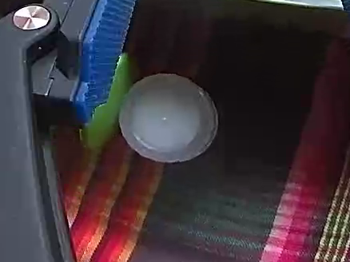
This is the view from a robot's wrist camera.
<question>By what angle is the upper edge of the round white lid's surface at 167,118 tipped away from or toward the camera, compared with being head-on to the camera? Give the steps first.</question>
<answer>Normal (right, down, forward): (-0.15, -0.01, -0.99)
Result: away from the camera by 2°</answer>
